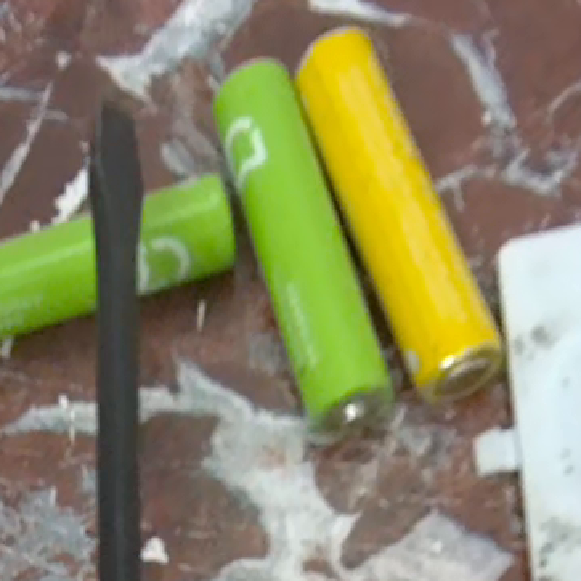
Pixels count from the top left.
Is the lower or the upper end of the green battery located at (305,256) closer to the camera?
lower
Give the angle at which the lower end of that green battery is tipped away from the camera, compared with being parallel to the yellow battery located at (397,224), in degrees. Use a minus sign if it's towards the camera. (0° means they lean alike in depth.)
-2
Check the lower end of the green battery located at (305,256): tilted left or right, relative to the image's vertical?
right
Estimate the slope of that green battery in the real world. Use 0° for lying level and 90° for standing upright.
1°
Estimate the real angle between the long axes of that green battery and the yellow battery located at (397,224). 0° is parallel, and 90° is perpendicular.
5°
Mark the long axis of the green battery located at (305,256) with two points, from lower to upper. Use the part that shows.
(359,428) and (245,65)
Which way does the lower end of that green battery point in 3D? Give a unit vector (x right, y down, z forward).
x=0.31, y=0.79, z=-0.52
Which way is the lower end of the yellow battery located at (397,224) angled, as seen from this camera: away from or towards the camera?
towards
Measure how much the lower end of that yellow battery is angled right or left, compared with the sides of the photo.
right by 23°
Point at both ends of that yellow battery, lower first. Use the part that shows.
(470,393) and (317,40)
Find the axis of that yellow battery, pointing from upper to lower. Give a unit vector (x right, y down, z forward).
x=0.39, y=0.77, z=-0.50
